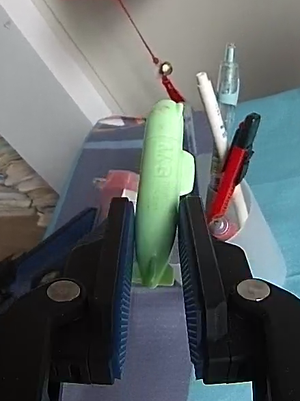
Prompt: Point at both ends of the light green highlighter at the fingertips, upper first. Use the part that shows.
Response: column 171, row 100 and column 150, row 286

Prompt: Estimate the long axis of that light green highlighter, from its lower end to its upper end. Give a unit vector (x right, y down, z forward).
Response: [0.12, -0.97, 0.22]

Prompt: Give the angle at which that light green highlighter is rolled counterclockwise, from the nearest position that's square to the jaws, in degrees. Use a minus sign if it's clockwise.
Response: -8

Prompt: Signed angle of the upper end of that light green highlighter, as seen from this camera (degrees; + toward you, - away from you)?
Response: -15

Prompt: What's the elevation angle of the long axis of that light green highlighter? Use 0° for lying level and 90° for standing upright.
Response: 18 degrees

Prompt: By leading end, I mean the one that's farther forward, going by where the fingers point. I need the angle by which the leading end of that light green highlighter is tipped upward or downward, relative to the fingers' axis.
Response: up by 48 degrees

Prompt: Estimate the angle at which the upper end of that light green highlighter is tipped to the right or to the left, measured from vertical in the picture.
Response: right by 6 degrees

